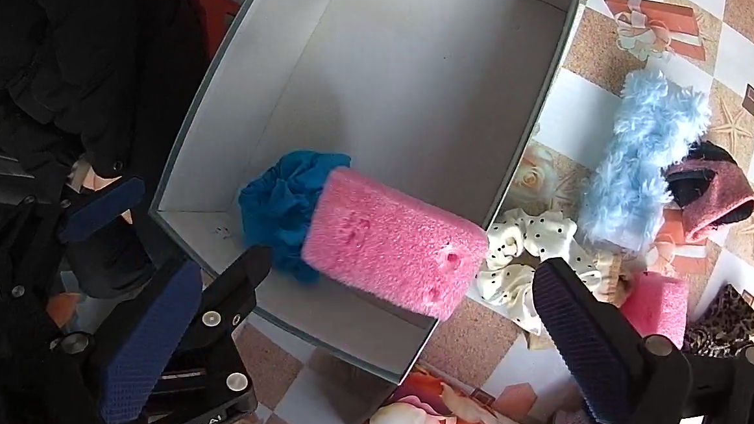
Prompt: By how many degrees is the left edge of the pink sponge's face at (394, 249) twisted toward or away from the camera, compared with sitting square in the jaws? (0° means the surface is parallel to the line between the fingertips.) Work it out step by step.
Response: Normal (right, down, forward): x=-0.11, y=0.12, z=-0.99
Line between the fingertips: x=1.00, y=0.00, z=0.03
Result: 8 deg away

